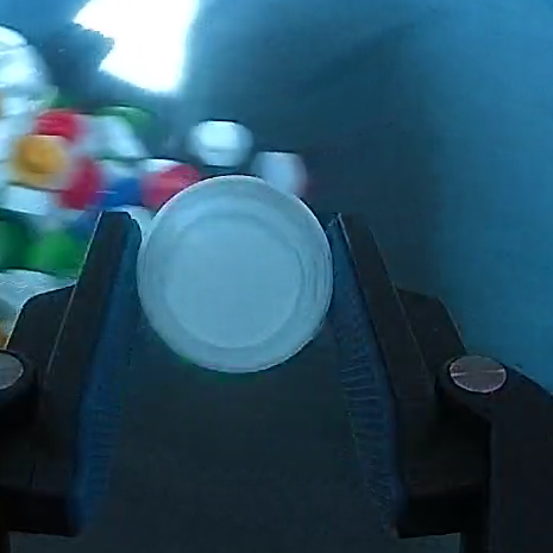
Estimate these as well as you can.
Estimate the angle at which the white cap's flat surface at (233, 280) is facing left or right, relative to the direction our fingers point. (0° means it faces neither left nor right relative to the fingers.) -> right by 2°
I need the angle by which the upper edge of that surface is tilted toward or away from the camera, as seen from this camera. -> away from the camera by 8°
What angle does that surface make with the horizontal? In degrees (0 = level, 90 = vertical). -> 25°
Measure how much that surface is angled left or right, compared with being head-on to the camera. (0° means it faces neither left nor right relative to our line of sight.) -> right by 3°
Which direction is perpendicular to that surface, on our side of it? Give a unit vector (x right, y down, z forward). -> x=0.11, y=-0.14, z=-0.99
